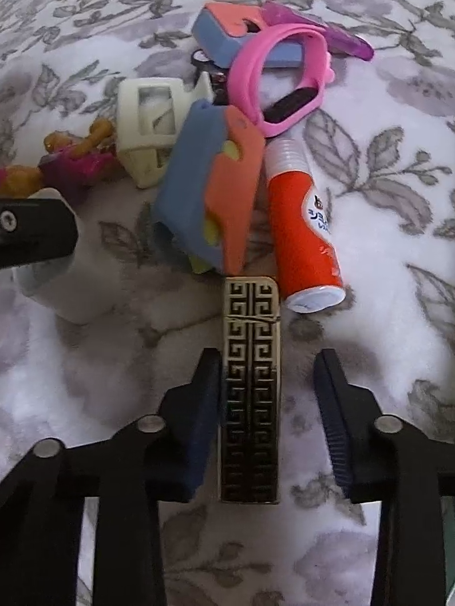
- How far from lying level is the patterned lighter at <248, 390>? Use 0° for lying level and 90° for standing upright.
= 4 degrees.
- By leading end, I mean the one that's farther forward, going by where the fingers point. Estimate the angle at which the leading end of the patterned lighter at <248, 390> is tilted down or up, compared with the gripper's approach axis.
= 58 degrees up.
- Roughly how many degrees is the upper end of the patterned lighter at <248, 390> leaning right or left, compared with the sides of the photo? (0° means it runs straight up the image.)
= 0 degrees.
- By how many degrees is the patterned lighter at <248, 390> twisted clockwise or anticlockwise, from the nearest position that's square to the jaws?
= 1 degree anticlockwise.
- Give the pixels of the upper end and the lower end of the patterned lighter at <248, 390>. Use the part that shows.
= <248, 276> and <250, 503>
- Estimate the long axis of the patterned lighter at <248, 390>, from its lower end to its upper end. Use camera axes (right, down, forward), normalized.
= [0.02, -0.98, 0.19]
